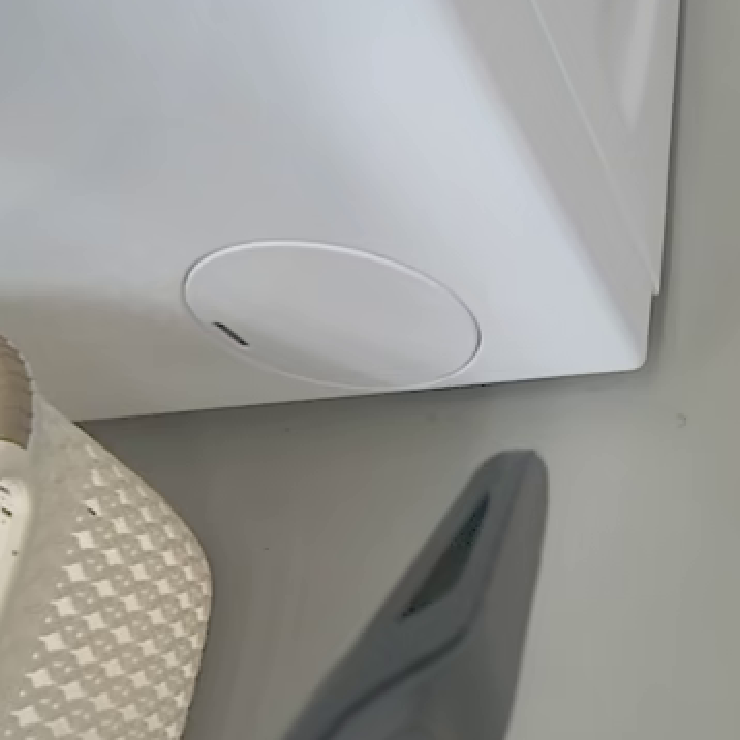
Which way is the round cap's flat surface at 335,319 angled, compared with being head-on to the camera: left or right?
left
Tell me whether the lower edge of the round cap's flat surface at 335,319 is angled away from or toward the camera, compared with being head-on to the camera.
away
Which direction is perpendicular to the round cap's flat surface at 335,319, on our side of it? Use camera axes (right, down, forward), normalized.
x=-0.17, y=0.89, z=-0.43
